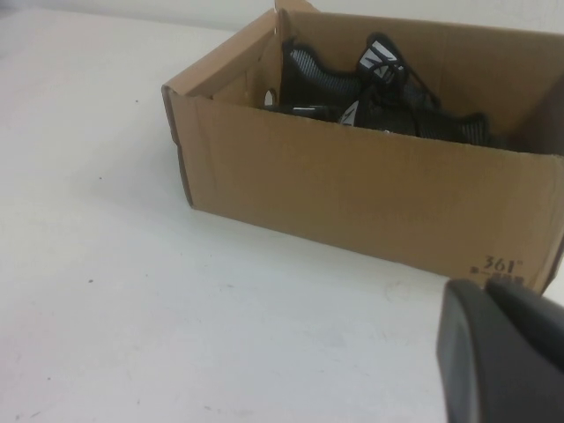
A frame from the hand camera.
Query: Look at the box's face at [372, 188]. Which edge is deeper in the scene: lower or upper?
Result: lower
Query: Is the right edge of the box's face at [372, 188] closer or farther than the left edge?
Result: closer
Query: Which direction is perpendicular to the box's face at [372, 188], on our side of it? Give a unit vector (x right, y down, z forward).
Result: (-0.45, 0.61, -0.65)
